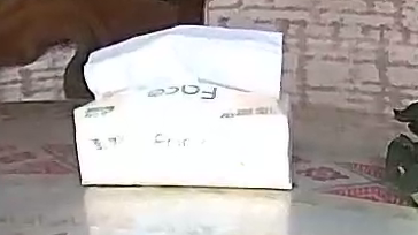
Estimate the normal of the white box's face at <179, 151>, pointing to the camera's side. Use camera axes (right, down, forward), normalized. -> x=-0.11, y=0.19, z=-0.98
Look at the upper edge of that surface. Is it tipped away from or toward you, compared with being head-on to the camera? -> toward
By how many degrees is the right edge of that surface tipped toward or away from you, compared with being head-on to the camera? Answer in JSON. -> {"direction": "toward", "degrees": 9}
